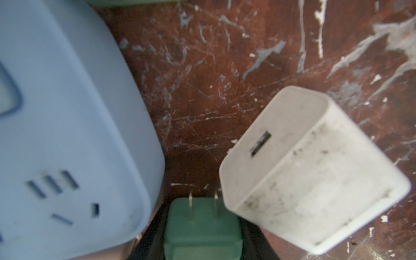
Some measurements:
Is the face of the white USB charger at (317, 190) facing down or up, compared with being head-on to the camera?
Down

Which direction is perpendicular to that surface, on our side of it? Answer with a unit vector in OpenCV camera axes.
(0.06, 0.38, -0.92)

